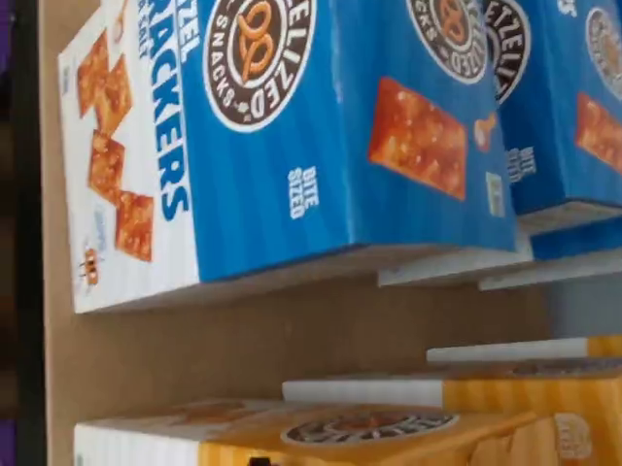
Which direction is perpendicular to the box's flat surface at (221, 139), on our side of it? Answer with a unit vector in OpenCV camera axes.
x=-0.76, y=-0.03, z=-0.65
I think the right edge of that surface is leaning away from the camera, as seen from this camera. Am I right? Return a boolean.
False
